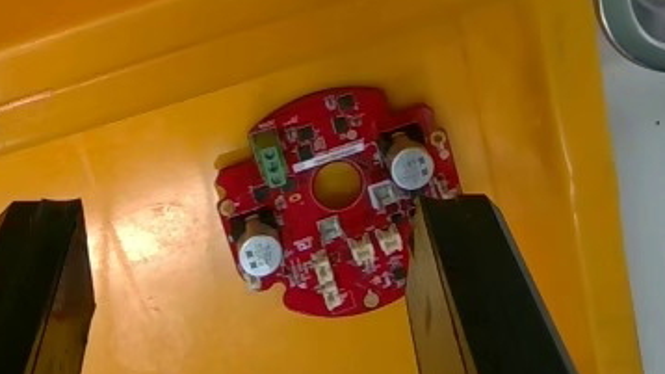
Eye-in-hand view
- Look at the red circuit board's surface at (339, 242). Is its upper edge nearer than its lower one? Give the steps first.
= Normal (right, down, forward): (0.17, 0.44, -0.88)
Result: Yes.
